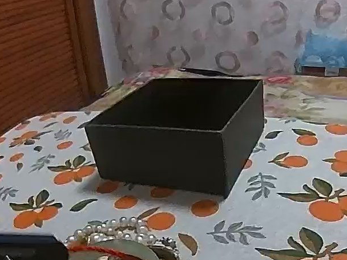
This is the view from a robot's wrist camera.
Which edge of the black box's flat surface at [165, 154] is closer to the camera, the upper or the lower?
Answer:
upper
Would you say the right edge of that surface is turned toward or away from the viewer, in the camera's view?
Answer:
toward
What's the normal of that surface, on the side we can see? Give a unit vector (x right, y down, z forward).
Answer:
[-0.42, 0.45, -0.79]
